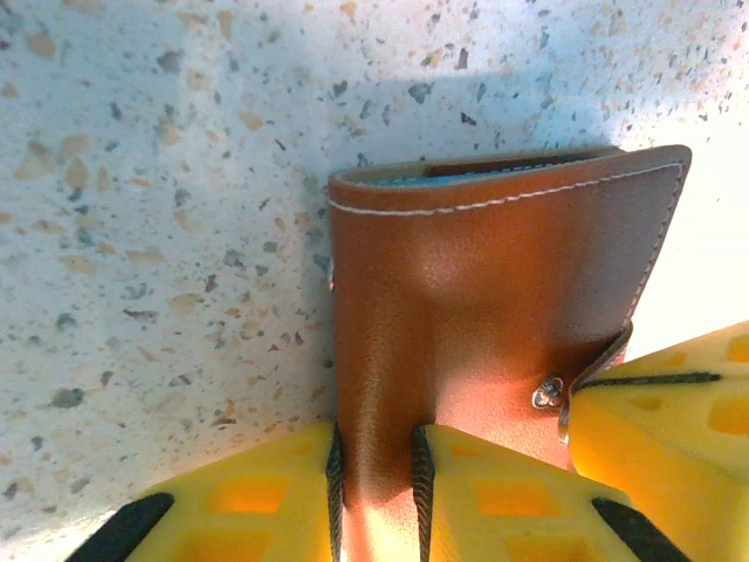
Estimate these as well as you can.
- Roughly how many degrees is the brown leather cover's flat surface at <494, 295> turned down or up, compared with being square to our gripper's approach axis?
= 3 deg down
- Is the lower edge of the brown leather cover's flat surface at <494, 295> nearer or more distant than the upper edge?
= more distant
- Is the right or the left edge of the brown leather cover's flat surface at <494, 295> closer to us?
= left
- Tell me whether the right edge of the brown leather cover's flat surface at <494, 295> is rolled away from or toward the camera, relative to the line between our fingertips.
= away
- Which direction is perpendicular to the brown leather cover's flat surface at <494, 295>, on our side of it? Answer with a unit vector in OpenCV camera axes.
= x=0.47, y=0.44, z=-0.76
